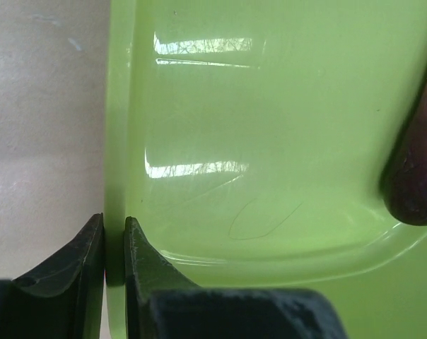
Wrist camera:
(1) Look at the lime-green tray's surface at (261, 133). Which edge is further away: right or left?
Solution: right
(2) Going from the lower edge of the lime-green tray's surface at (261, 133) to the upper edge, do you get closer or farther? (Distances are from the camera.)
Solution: closer
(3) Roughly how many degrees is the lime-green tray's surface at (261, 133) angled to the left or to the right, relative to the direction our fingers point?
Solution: 10° right
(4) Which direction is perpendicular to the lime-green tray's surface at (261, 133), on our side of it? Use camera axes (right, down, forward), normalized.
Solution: [0.39, 0.36, -0.85]
